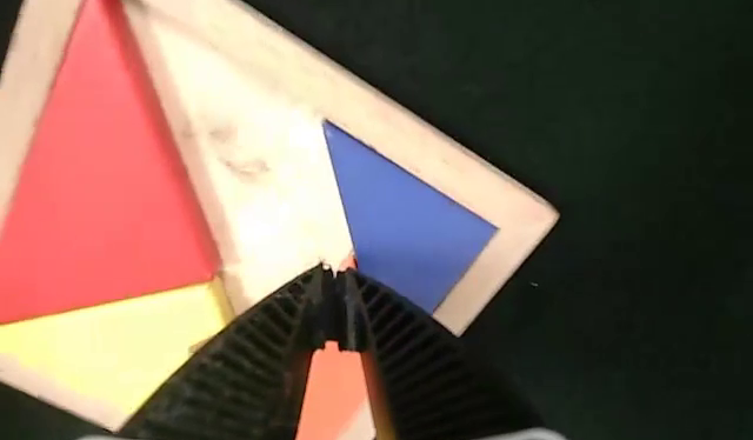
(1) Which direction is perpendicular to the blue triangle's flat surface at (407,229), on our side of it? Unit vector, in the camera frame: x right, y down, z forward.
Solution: x=-0.01, y=0.41, z=-0.91
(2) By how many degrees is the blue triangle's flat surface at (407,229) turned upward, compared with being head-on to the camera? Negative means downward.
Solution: -25
